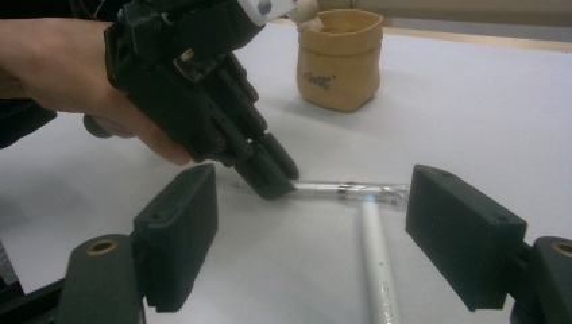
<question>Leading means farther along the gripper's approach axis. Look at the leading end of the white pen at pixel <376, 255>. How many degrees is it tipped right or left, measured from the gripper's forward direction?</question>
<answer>right by 6°</answer>
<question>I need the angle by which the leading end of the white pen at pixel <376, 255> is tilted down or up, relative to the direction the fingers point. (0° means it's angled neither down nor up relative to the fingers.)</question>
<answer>up by 23°</answer>
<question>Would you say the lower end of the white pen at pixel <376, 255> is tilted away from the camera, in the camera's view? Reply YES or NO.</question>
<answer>NO</answer>
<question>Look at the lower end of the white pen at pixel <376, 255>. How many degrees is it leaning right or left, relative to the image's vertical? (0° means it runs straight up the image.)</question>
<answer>right by 8°</answer>
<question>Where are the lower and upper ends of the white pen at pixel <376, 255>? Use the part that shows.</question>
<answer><386, 323> and <367, 196></answer>
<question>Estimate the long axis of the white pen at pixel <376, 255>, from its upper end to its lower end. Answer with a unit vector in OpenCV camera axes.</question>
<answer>(-0.10, 0.65, -0.76)</answer>
